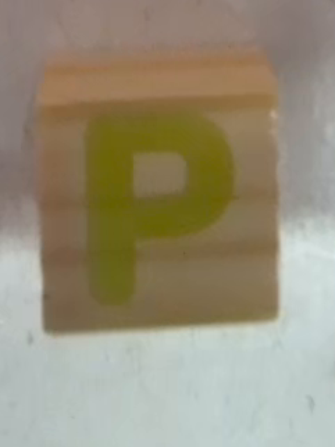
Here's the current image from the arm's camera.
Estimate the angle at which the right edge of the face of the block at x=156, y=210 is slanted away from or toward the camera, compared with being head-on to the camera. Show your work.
Normal (right, down, forward): [0.04, 0.49, -0.87]
Result: away from the camera by 2 degrees

